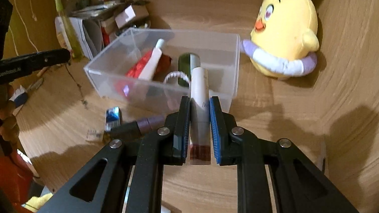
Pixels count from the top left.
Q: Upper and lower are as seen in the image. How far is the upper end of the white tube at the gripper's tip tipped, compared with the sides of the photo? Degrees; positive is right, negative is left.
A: 0
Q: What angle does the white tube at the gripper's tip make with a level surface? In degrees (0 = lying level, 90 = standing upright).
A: 16°.
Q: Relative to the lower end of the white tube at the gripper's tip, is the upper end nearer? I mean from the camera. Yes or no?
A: No.
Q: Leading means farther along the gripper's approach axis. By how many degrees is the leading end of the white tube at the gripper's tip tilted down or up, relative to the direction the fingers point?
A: 38° up.
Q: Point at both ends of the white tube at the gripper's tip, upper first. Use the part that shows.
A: <199, 67> and <200, 164>
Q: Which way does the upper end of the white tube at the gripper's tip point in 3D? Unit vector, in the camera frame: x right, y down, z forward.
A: (0.03, -0.93, 0.36)
